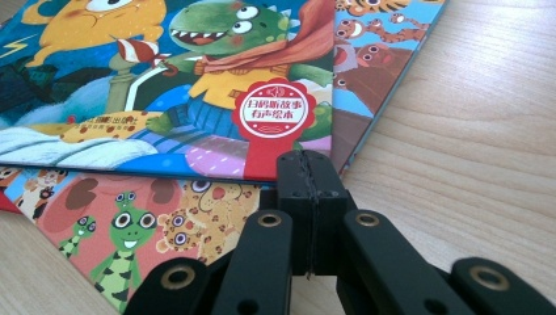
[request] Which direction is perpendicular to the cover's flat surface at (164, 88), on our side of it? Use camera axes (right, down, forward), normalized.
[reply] [-0.11, -0.49, -0.87]
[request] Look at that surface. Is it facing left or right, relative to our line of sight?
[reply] Left
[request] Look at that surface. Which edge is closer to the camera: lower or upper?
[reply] Lower
